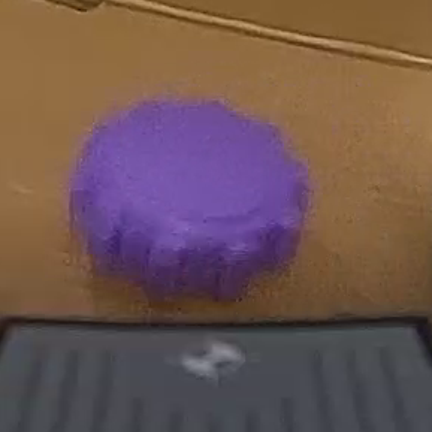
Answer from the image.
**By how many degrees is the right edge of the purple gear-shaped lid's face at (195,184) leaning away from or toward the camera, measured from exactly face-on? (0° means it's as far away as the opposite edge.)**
8° away

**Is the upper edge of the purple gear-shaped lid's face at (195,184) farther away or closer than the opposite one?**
farther away

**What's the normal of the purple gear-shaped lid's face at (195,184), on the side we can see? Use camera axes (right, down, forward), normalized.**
(0.11, -0.67, -0.73)

